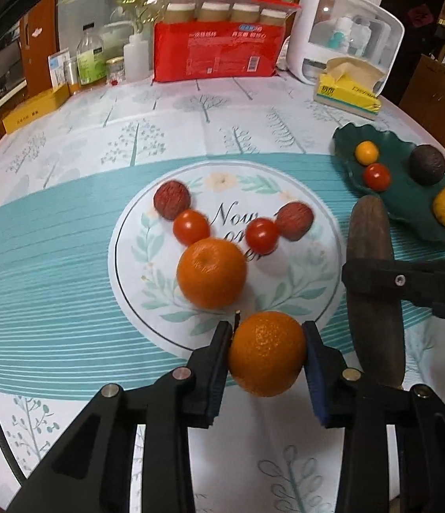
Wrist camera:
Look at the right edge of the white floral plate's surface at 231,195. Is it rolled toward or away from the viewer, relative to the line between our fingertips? away
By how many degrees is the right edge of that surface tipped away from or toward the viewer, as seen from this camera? 5° away
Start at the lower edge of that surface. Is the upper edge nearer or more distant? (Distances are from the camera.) more distant
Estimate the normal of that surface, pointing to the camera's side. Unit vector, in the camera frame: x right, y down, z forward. x=0.01, y=-0.53, z=-0.85
